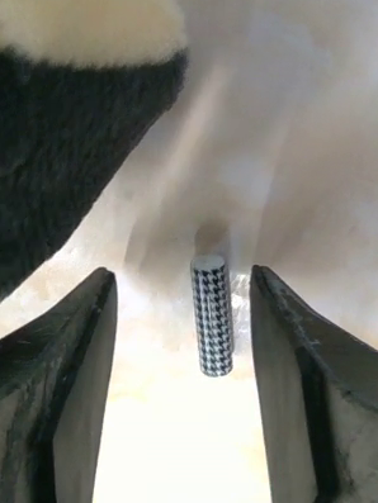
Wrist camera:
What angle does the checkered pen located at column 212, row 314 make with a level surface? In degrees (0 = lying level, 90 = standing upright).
3 degrees

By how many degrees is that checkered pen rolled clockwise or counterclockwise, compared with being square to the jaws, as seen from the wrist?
6 degrees counterclockwise

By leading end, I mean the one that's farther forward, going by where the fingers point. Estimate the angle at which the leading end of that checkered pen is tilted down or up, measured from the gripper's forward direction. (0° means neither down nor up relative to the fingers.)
65 degrees up

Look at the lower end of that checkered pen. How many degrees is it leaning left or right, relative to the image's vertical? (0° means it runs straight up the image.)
5 degrees right

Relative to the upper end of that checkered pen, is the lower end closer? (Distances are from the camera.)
nope

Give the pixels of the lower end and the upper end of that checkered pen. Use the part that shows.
column 218, row 376 and column 207, row 255

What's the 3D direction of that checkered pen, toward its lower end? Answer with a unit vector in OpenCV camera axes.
(0.09, 0.87, 0.49)

